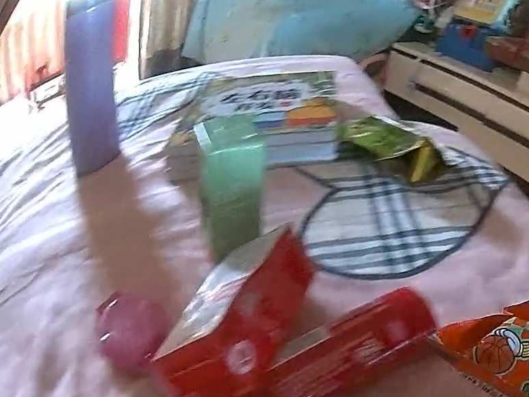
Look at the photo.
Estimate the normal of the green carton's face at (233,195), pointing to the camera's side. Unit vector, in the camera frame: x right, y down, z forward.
x=0.25, y=0.48, z=-0.84

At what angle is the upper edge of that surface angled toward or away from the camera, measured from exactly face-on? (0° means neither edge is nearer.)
toward by 28 degrees

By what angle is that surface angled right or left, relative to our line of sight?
right by 12 degrees

